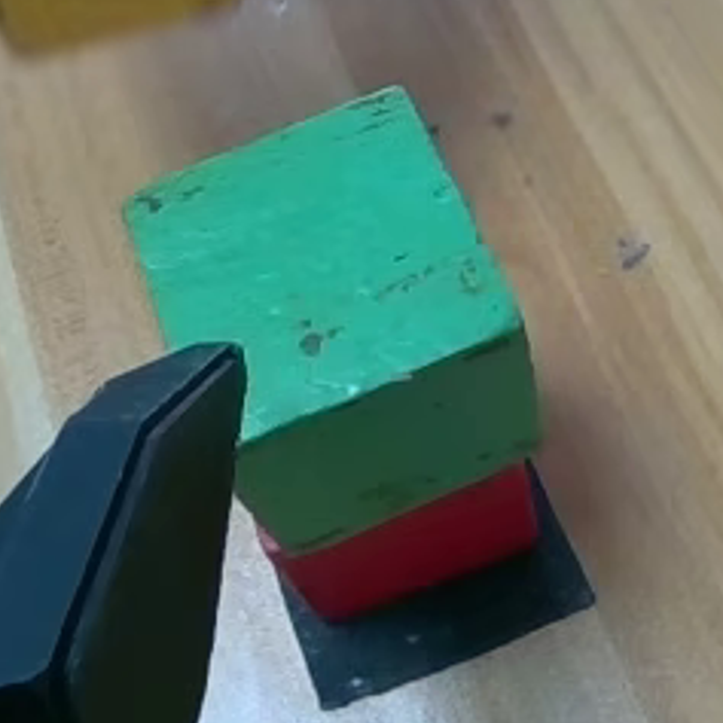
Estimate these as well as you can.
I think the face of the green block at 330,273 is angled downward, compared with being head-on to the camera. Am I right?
no

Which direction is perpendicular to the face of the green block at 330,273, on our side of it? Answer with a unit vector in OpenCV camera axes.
x=-0.14, y=-0.47, z=-0.87

